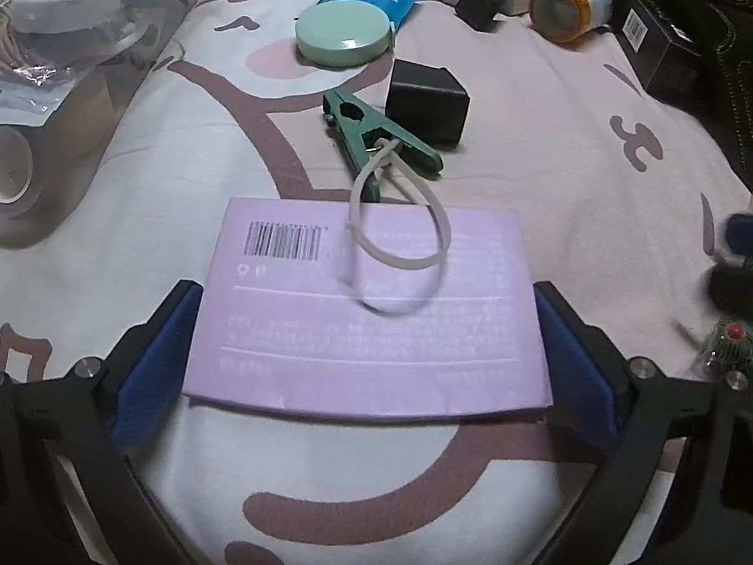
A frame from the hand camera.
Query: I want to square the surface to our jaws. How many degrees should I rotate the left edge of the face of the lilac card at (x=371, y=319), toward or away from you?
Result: Turn it 1° away from me
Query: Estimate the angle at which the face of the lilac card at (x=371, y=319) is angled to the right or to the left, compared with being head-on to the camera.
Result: 3° right
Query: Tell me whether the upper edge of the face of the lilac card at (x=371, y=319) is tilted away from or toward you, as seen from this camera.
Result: Away
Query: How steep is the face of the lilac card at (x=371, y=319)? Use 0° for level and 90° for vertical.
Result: 3°
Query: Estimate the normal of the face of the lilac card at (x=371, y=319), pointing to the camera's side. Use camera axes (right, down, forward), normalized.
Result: [0.06, -0.42, -0.91]
